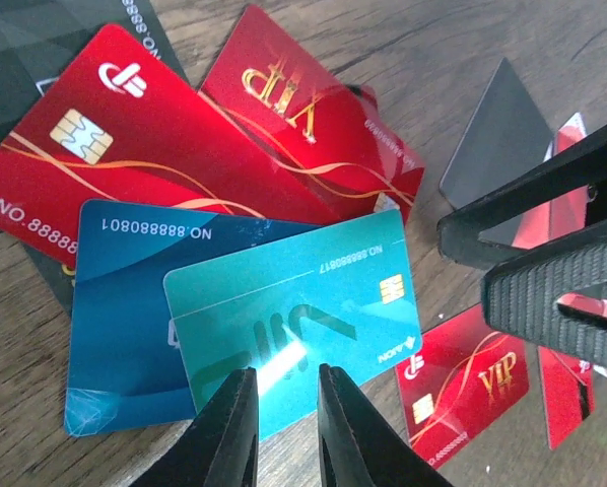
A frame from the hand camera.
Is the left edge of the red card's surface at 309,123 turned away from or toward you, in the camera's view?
toward me

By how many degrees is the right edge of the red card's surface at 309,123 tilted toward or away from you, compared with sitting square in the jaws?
away from me by 33°

